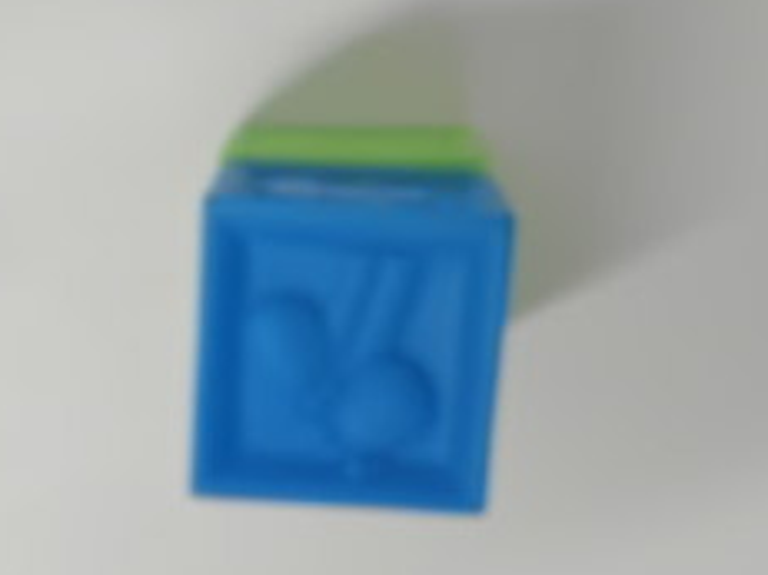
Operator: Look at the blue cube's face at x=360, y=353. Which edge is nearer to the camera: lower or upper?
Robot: Upper
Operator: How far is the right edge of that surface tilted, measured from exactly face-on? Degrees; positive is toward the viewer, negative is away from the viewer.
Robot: 0
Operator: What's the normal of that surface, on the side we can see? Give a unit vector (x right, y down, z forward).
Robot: (0.02, 0.18, -0.98)
